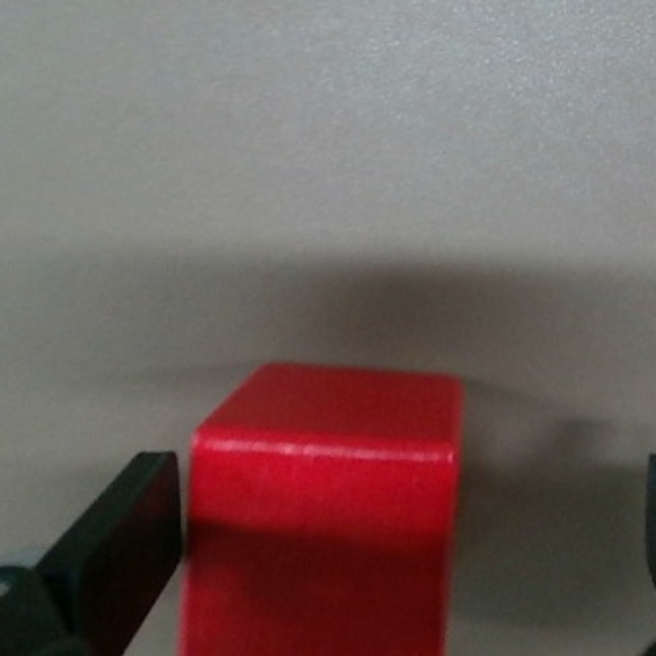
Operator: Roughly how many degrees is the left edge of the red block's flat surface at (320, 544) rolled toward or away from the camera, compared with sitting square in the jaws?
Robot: 0 degrees
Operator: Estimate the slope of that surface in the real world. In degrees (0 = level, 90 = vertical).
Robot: 1 degree
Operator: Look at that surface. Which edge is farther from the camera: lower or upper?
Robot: The lower edge
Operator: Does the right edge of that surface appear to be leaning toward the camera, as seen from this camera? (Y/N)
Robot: Y
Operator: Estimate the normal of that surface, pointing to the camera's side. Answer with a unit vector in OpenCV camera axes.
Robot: [-0.18, 0.22, -0.96]
